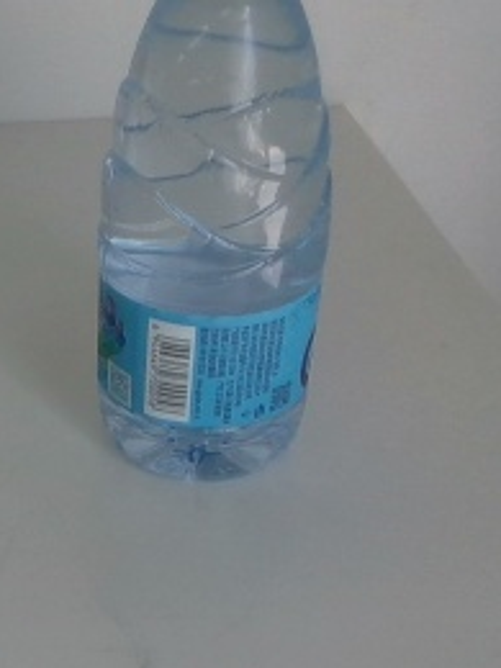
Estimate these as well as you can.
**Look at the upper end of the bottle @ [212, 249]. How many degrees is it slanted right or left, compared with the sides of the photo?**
right by 3 deg

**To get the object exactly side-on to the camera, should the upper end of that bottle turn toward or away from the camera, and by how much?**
turn it away from the camera by 14 deg

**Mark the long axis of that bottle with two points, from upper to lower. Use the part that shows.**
[226, 0] and [200, 479]

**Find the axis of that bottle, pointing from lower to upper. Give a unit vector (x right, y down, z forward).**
[0.05, -0.95, -0.30]

